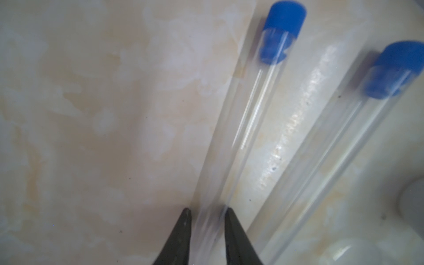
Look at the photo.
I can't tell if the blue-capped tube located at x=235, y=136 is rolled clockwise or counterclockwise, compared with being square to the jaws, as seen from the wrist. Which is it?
Clockwise.
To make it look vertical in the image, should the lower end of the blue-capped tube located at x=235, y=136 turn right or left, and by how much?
Turn it right by 22°.
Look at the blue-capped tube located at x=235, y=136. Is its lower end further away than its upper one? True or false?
True.
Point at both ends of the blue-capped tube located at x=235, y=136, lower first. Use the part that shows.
x=186, y=261 and x=289, y=0
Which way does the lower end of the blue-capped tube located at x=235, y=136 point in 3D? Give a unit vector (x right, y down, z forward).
(-0.34, 0.91, 0.24)
